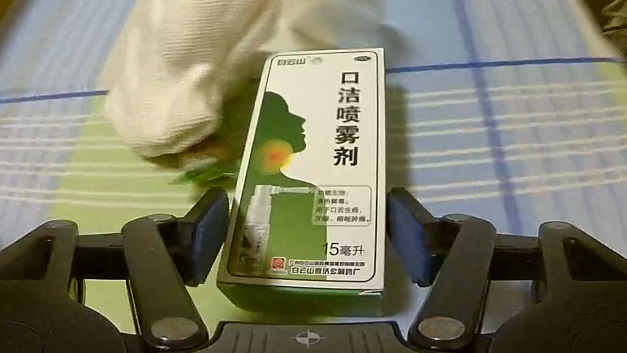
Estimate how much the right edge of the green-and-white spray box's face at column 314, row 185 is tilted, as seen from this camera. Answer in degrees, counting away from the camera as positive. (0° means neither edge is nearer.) -11
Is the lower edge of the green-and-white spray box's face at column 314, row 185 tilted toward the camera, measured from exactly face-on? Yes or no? yes
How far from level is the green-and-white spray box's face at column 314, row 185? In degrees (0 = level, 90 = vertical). 2 degrees
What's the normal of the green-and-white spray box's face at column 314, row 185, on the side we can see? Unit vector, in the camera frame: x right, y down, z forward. (-0.17, -0.51, -0.84)
